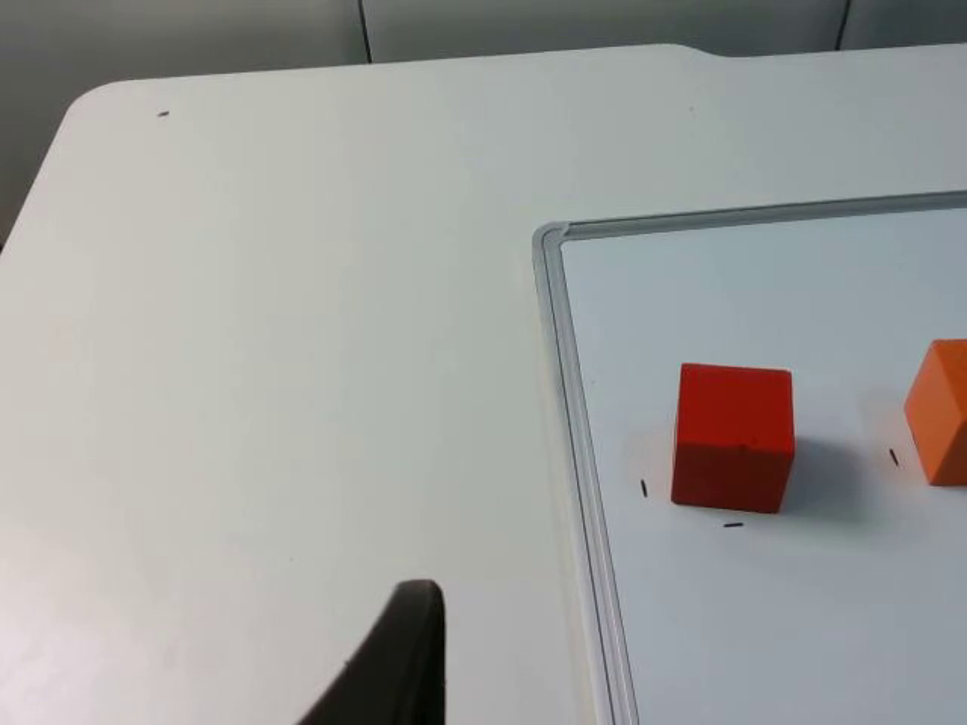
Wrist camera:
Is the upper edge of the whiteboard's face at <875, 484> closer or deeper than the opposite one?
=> Deeper
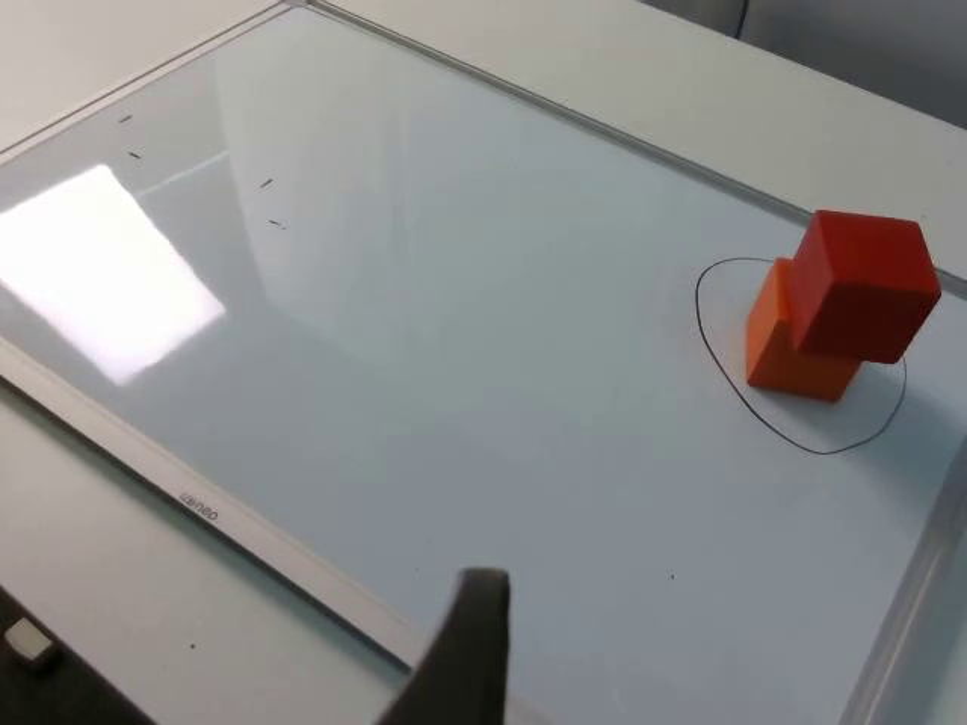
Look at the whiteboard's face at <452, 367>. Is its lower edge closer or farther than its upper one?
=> Closer
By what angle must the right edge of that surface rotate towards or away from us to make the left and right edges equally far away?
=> Turn it towards us by 3°
